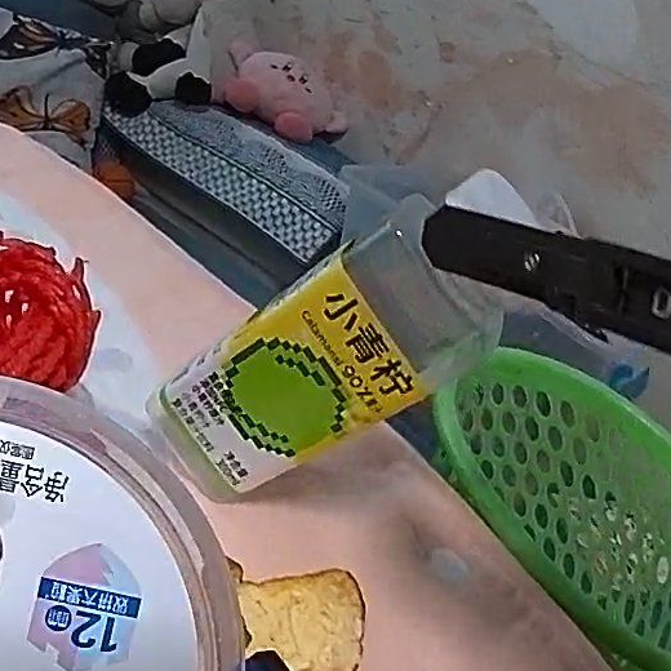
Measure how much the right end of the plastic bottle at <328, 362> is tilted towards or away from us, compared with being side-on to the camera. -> towards us by 32 degrees
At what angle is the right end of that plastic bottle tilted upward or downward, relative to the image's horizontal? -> upward by 32 degrees
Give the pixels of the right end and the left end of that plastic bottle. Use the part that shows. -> <479, 265> and <173, 456>
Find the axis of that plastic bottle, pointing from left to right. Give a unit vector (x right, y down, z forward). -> [0.74, -0.47, -0.49]
